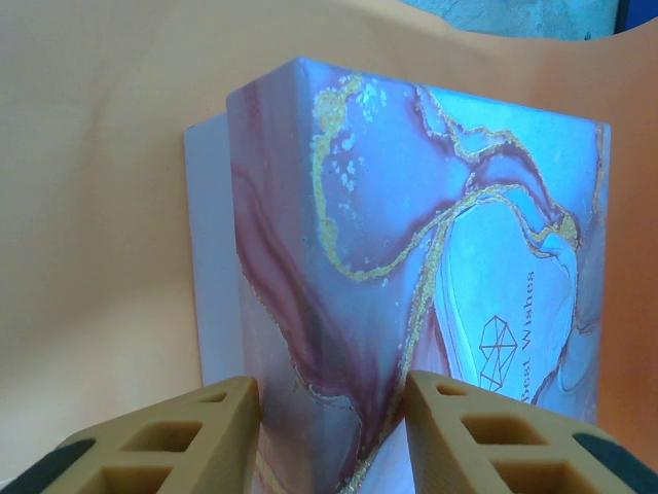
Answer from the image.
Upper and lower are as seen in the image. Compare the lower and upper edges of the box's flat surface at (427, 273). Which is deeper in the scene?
The lower edge
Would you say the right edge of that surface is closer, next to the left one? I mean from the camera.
No
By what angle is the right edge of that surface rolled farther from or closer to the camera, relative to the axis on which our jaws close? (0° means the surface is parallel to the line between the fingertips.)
Farther from the camera by 38 deg
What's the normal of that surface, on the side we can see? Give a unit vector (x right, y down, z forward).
[0.62, 0.10, -0.78]
